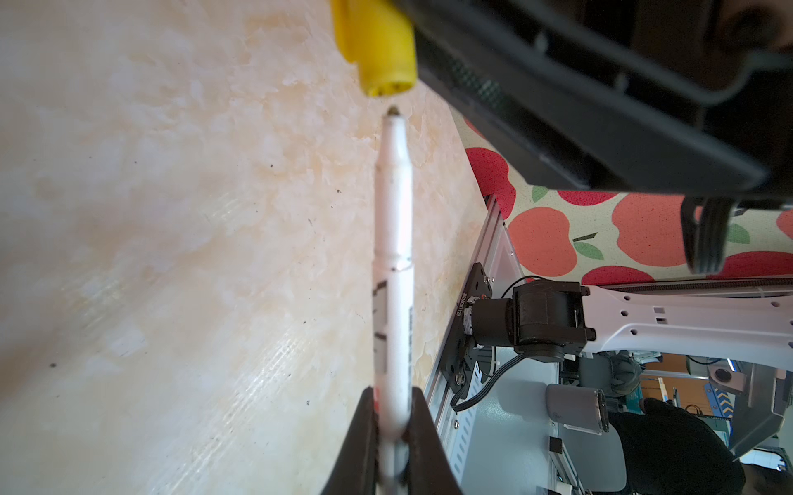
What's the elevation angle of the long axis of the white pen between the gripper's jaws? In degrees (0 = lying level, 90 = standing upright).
17°.
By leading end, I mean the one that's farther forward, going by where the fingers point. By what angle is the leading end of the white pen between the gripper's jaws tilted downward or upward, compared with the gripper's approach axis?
76° up.
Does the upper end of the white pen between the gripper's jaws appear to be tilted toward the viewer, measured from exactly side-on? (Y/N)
Y
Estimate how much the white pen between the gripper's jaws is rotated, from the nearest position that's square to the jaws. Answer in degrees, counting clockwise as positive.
0
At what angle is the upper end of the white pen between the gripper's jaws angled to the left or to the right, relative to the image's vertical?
1° right.
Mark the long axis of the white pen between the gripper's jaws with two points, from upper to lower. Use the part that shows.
[395, 106] and [391, 493]
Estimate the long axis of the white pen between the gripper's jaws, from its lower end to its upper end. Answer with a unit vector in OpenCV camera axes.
[0.01, -0.97, -0.23]
